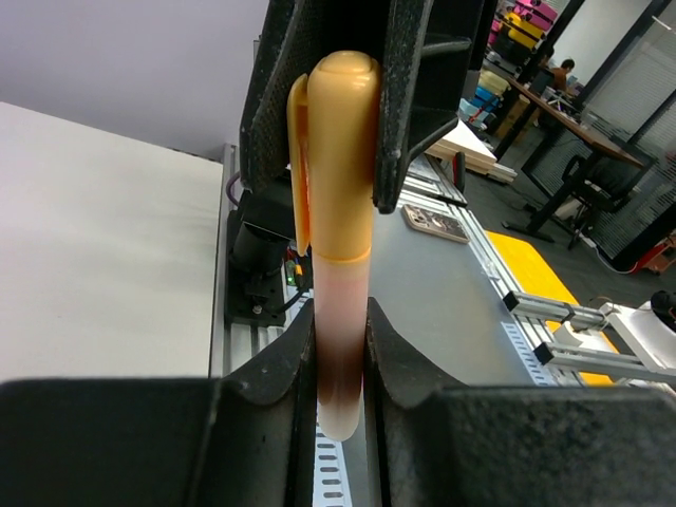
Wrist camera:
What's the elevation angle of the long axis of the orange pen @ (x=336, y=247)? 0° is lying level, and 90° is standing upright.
65°
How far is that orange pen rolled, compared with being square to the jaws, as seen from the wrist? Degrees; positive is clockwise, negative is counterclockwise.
0
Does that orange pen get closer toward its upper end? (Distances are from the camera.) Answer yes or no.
yes
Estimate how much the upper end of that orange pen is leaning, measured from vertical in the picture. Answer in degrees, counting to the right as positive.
-2
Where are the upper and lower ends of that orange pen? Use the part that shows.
(x=330, y=51) and (x=342, y=439)
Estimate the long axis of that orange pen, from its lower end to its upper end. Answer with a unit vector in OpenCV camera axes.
x=-0.02, y=-0.81, z=-0.59
